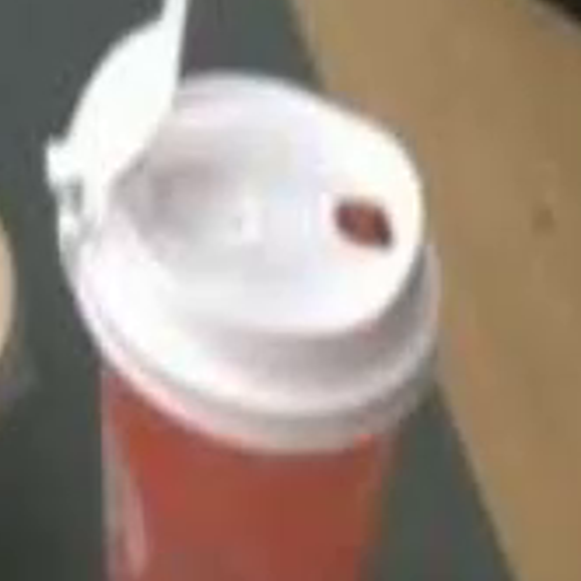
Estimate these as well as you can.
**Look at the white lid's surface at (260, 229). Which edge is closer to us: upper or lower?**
Lower

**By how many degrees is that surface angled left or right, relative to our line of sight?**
Right by 7°

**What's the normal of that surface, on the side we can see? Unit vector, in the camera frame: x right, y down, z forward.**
x=0.09, y=-0.78, z=-0.62

